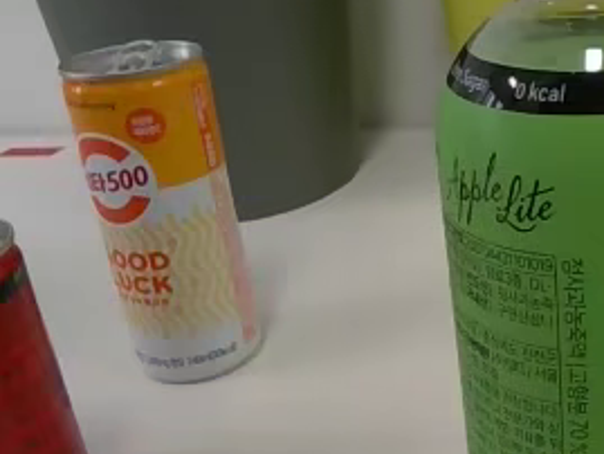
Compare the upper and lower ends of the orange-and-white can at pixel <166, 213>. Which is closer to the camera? The upper end.
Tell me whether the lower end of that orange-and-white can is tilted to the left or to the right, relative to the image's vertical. To the right.
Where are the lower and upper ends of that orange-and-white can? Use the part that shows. <206, 377> and <125, 43>
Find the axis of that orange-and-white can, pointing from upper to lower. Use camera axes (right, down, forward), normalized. [0.15, 0.91, 0.40]
